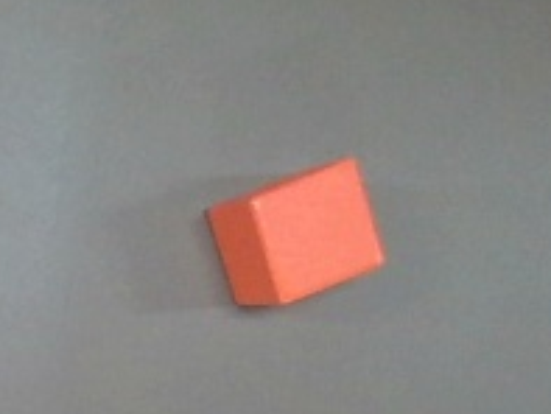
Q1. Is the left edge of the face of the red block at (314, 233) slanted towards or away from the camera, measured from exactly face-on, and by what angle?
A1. 29 deg towards the camera

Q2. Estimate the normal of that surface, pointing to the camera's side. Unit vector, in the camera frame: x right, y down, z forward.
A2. x=0.45, y=-0.02, z=-0.89

